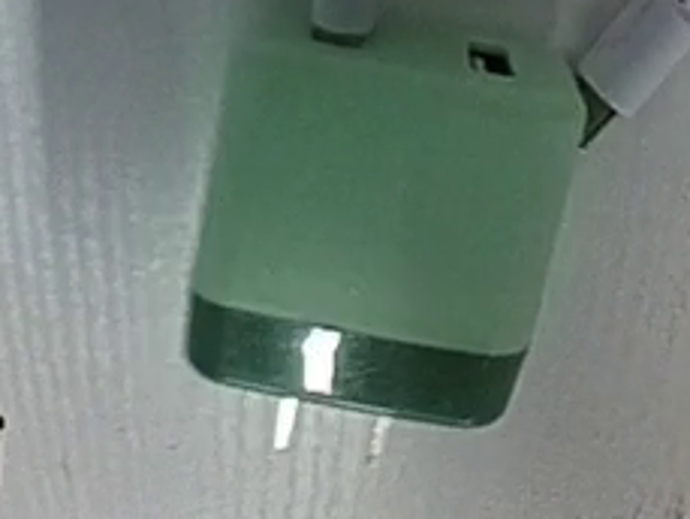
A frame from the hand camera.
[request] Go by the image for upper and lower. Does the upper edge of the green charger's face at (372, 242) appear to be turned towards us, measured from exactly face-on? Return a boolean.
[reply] True
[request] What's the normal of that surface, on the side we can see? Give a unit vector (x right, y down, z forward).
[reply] [-0.07, 0.46, -0.89]
